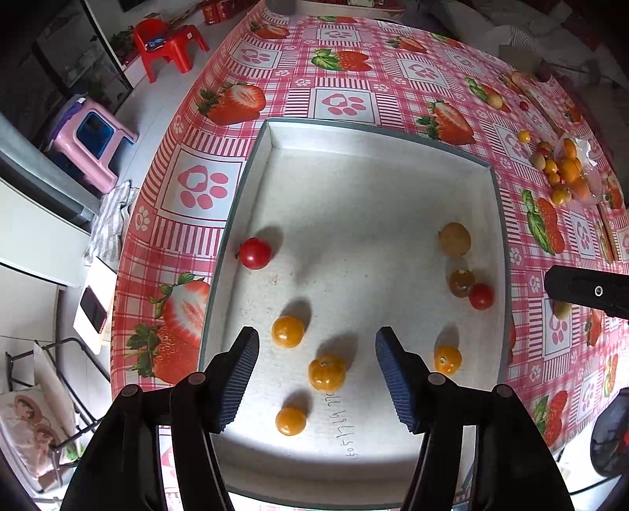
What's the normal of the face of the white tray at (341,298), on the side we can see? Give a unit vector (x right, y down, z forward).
x=-0.01, y=-0.29, z=-0.96

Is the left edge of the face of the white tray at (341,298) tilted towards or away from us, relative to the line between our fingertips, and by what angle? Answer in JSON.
{"direction": "away", "degrees": 1}

